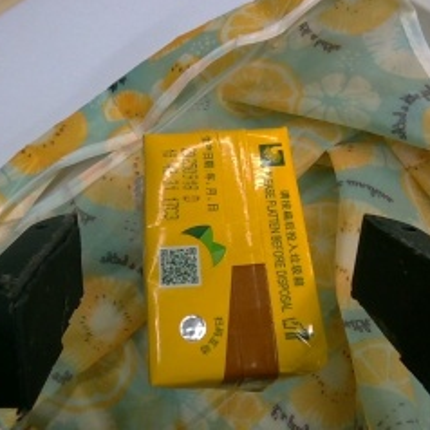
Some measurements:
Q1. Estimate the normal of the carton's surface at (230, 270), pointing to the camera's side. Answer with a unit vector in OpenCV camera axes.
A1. (0.09, -0.34, -0.93)

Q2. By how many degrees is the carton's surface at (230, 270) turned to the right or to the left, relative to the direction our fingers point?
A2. 1° to the right

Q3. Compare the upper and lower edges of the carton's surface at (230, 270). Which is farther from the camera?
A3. the upper edge

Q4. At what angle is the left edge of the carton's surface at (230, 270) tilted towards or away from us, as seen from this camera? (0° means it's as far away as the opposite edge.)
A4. 8° towards us

